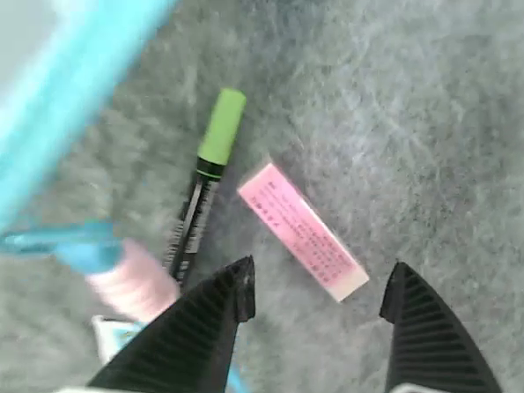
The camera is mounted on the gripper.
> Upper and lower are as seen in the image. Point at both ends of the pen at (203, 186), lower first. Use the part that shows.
(171, 284) and (234, 89)
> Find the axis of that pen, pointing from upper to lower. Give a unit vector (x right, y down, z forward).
(-0.33, 0.94, 0.13)
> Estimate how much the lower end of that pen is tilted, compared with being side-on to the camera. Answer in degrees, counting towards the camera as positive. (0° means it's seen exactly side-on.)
-10
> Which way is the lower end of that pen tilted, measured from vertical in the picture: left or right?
left
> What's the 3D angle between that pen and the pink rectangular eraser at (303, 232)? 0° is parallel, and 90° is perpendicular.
59°
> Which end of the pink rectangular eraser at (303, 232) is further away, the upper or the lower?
the lower end
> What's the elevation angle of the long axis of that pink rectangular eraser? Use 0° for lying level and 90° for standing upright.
1°
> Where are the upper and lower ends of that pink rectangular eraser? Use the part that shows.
(253, 175) and (354, 292)
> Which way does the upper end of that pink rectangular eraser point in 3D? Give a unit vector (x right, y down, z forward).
(-0.65, -0.74, -0.18)
